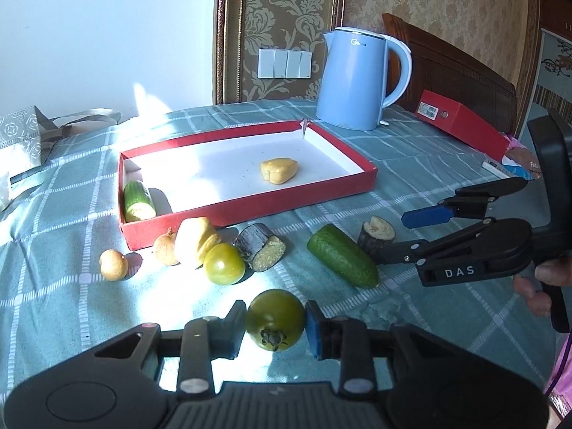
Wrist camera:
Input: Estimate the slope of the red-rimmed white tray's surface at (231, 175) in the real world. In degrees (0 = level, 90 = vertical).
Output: 2 degrees
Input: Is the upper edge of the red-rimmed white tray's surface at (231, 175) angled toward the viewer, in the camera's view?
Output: no
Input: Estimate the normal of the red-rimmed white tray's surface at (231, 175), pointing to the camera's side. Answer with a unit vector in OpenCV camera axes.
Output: x=0.11, y=-0.77, z=-0.62
